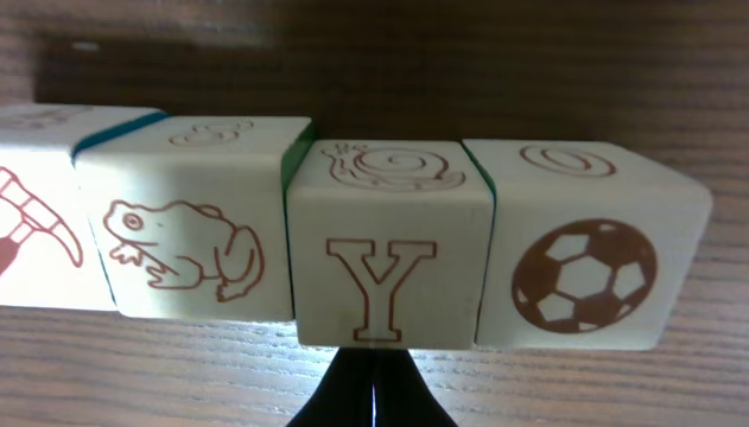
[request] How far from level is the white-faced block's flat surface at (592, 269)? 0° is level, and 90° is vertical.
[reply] 0°
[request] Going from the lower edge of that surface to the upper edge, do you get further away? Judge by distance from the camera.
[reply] no
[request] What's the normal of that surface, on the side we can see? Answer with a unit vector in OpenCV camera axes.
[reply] [-0.01, 0.40, -0.92]
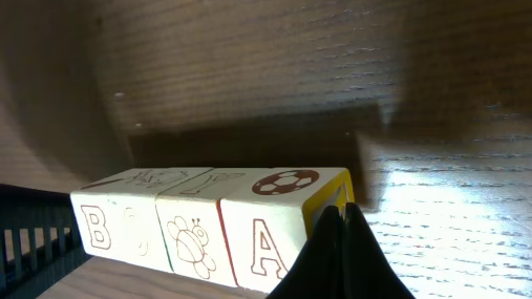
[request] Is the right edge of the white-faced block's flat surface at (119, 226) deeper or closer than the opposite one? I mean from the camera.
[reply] closer
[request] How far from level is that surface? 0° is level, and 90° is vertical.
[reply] 4°
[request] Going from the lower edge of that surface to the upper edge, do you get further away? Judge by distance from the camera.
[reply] no
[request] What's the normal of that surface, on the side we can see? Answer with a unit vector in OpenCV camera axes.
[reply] [-0.59, 0.30, -0.75]
